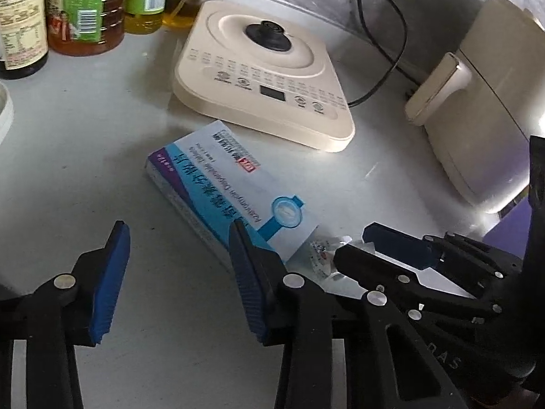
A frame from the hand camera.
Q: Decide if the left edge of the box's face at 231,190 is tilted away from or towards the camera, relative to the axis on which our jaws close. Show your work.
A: Normal (right, down, forward): (0.42, -0.47, -0.78)
Line between the fingertips: (0.94, -0.02, 0.34)
Result: Towards the camera
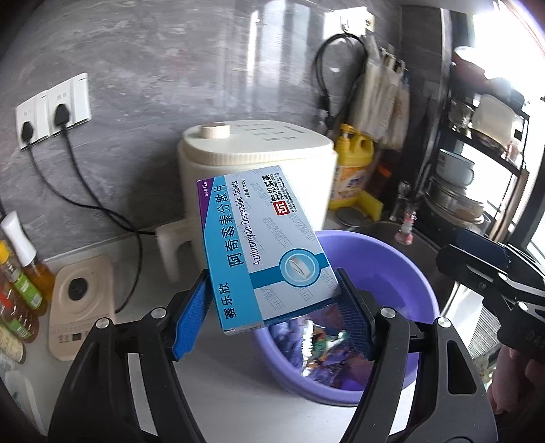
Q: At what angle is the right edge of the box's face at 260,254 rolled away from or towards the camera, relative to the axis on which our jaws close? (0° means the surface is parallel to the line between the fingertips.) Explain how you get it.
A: Normal (right, down, forward): (0.04, -0.58, -0.82)
Line between the fingertips: (1.00, 0.01, 0.02)
Result: Away from the camera by 1°
